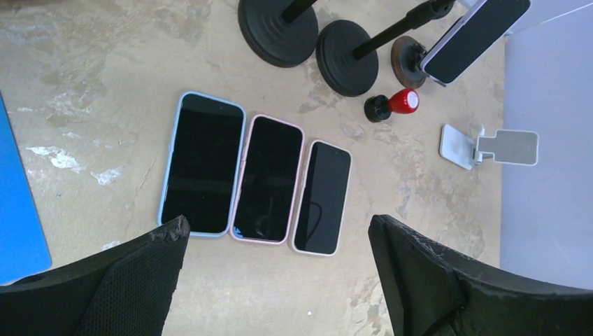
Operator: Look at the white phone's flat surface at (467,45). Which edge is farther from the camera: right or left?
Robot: The right edge.
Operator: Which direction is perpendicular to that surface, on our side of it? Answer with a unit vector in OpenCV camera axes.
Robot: [0.14, 0.77, -0.62]
